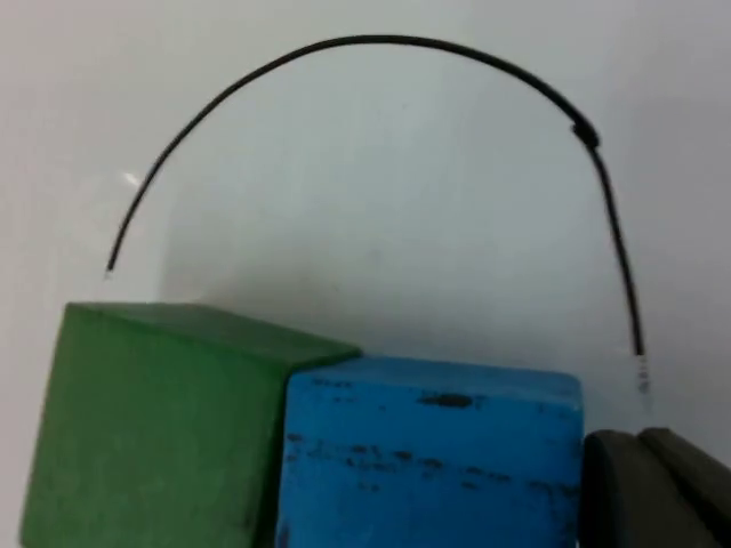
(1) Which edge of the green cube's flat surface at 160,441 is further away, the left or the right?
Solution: Left.
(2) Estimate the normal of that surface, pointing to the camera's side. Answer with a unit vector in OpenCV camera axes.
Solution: [-0.30, -0.11, -0.95]
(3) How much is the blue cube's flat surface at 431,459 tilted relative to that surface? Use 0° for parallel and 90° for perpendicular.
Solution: 2°.
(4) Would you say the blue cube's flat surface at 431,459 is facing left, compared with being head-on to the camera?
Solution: Yes.
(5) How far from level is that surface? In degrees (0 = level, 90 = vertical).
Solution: 3°.
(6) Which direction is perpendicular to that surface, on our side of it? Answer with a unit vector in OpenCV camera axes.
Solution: [-0.32, -0.12, -0.94]
